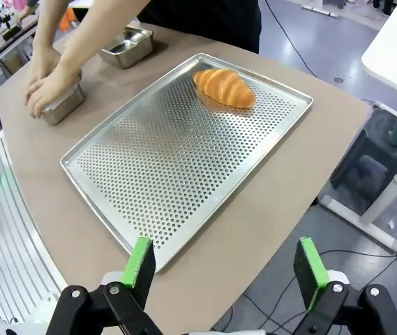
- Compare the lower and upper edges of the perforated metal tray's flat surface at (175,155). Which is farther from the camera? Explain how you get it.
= Normal (right, down, forward): [-0.17, -0.56, -0.81]
Result: upper
